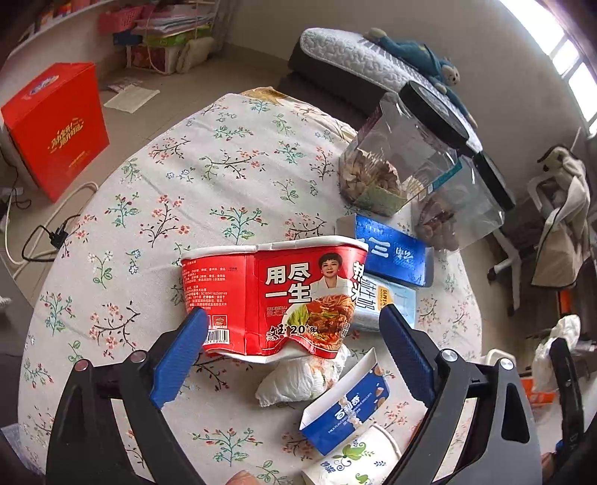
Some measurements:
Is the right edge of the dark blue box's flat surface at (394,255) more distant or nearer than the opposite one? more distant
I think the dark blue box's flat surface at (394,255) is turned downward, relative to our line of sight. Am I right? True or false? false
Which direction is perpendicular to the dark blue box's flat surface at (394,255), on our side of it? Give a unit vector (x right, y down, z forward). [0.33, -0.28, -0.90]
